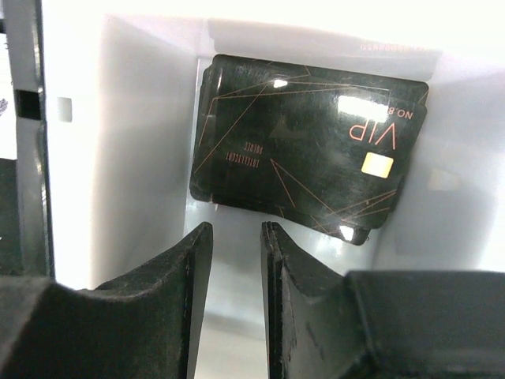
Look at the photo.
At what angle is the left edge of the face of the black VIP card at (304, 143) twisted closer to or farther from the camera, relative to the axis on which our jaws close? 11° farther.
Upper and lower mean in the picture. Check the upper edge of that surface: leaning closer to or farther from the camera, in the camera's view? Closer.
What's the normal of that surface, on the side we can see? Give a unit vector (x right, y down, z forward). x=-0.16, y=0.28, z=-0.94
